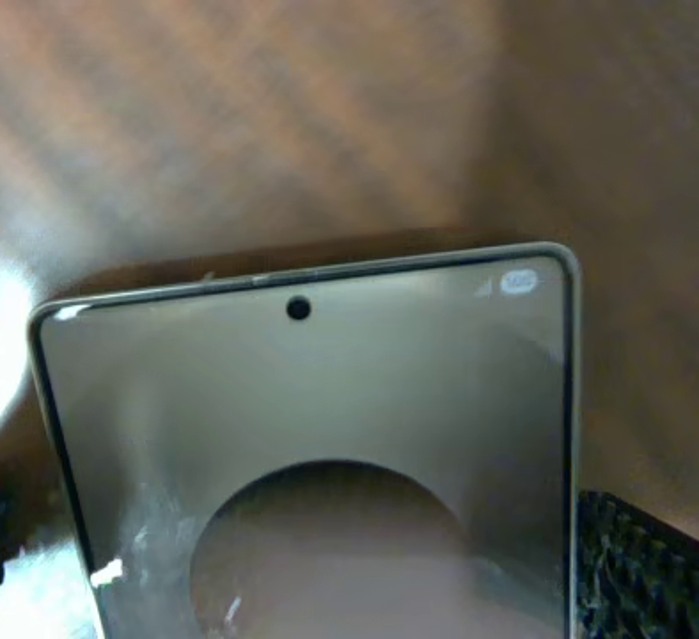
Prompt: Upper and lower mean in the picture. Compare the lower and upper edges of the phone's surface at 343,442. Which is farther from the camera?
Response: lower

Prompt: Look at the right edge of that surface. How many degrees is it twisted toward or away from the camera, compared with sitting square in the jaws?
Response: 0 degrees

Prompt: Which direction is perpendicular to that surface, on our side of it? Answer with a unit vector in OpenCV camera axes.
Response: (0.09, 0.23, -0.97)

